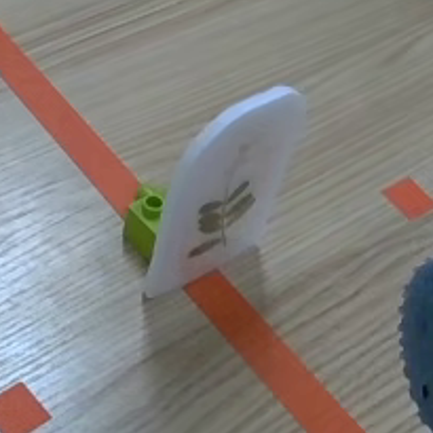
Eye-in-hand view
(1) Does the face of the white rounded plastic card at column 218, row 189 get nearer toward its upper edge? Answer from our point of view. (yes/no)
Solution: yes
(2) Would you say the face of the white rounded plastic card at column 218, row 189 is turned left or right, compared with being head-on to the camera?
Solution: right
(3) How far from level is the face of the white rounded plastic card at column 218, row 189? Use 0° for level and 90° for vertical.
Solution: 87°
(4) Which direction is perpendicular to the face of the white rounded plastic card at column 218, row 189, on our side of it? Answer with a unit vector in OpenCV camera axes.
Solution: x=0.63, y=0.66, z=-0.42
